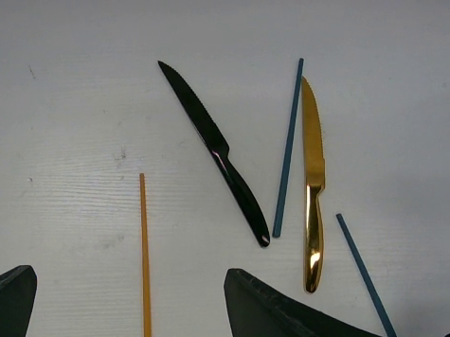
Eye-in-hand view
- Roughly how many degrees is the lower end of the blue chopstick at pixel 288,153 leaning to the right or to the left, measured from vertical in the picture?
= left by 8°
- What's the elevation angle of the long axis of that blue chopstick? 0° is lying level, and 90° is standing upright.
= 0°
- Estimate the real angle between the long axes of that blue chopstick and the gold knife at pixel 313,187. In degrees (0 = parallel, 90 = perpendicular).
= 9°
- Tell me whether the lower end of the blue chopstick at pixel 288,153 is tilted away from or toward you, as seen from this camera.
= toward
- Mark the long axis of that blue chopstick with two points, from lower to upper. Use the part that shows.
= 276,238 and 301,59
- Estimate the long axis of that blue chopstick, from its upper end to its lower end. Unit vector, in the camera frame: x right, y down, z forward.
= [-0.14, 0.94, -0.32]
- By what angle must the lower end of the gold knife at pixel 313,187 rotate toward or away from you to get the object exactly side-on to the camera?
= turn it away from me by 14°
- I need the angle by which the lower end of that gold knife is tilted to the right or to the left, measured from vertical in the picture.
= right by 1°
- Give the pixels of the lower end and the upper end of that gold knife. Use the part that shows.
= 315,293 and 310,76
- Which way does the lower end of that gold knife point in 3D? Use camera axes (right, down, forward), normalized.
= [0.01, 0.96, -0.29]
